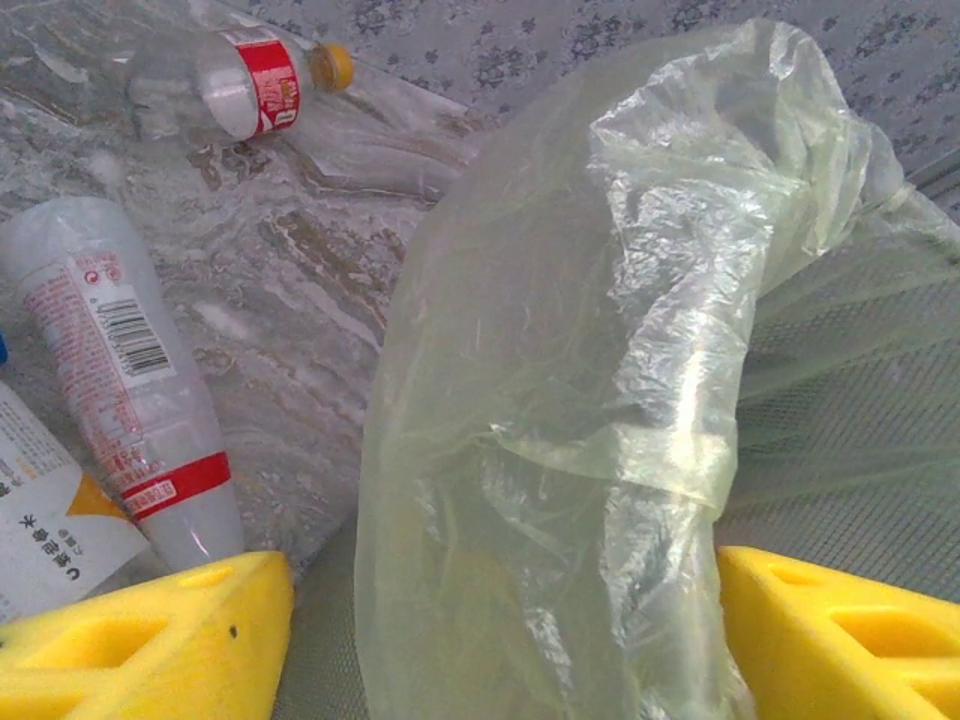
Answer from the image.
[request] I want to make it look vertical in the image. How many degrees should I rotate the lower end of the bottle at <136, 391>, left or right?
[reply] Turn it 24 degrees left
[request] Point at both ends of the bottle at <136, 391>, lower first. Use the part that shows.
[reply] <213, 566> and <53, 199>
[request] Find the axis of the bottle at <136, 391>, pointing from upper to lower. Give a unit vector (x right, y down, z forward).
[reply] [0.39, 0.92, 0.02]
